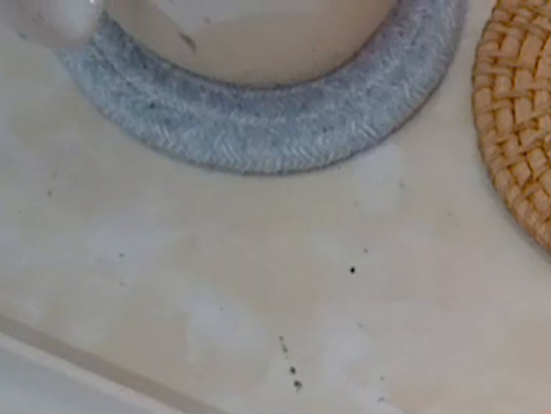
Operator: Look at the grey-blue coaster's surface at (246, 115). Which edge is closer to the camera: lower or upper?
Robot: Lower
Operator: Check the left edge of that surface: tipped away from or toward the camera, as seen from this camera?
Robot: Away
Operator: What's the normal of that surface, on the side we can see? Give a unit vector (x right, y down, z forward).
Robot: (-0.23, -0.68, -0.70)
